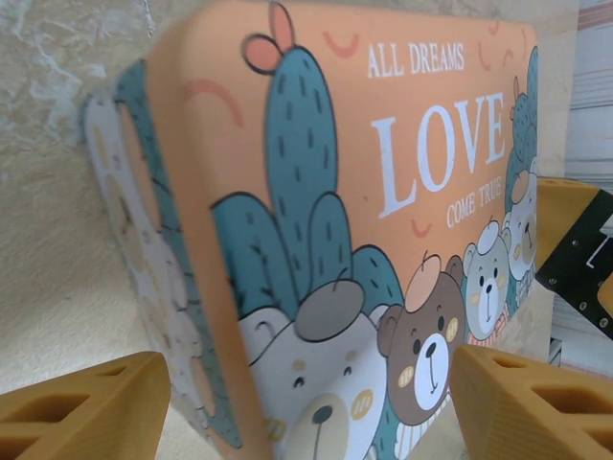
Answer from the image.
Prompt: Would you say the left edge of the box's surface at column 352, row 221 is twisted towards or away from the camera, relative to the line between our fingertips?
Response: towards the camera

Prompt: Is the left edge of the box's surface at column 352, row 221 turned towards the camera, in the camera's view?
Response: yes

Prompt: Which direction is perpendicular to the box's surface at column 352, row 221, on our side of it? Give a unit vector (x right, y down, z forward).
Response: [0.69, 0.10, -0.72]

